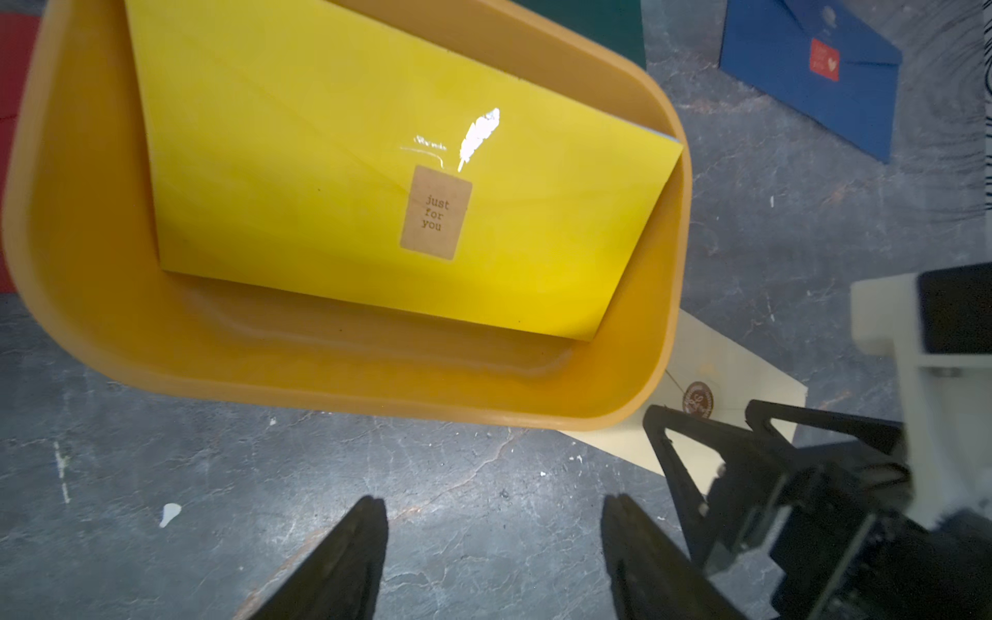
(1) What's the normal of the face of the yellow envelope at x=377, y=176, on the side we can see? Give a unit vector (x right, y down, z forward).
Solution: [0.21, 0.42, -0.88]
